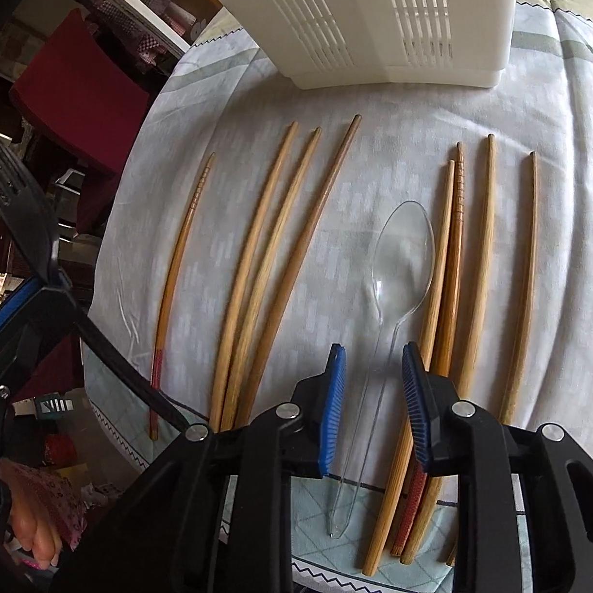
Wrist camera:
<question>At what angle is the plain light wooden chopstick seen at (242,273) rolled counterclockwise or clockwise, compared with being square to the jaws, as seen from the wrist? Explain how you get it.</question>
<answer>Ends: upper (295,121); lower (213,431)
Axis, lower to upper (right, down, forward): [0.26, -0.96, -0.06]
Fingers: [0.23, -0.30, 0.93]
Result: CW by 16 deg</answer>
